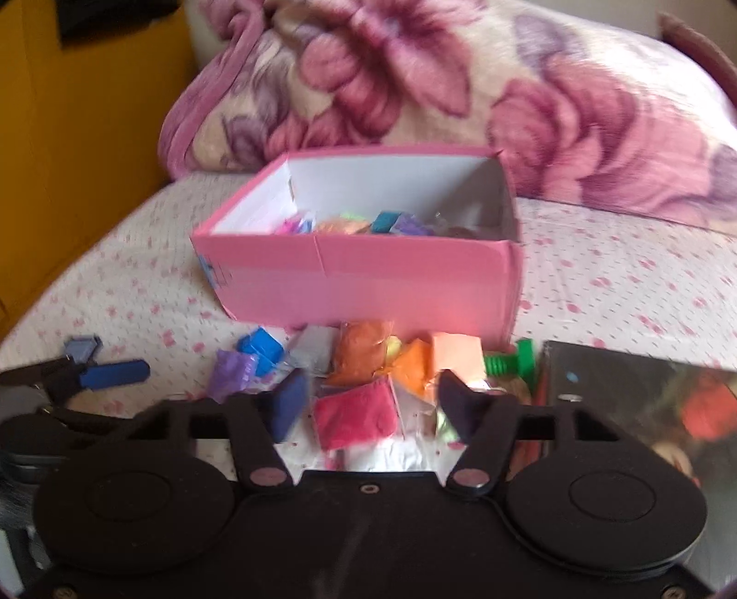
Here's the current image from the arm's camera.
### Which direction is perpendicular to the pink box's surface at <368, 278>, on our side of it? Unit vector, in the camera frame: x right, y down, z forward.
(-0.26, 0.66, -0.71)

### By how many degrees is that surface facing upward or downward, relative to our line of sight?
40° down

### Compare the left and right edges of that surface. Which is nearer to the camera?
right

